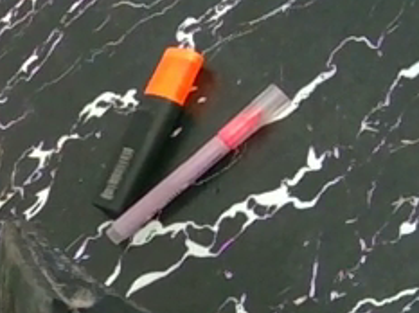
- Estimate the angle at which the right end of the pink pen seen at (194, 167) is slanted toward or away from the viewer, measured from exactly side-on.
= Toward by 4 deg.
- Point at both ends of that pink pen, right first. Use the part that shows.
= (283, 92) and (110, 238)
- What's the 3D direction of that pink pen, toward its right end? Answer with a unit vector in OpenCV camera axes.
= x=0.75, y=-0.66, z=-0.05
